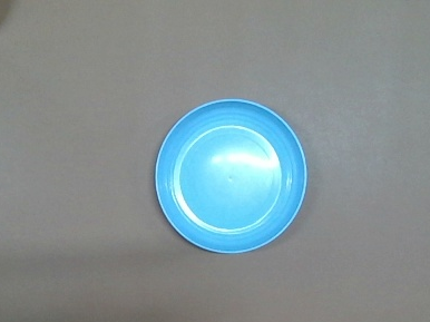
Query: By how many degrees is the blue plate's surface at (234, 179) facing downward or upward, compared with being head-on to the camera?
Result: 2 deg upward
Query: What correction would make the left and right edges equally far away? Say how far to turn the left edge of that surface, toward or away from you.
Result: turn it 2 deg away from me
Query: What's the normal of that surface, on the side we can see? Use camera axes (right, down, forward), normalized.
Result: [-0.01, -0.07, -1.00]
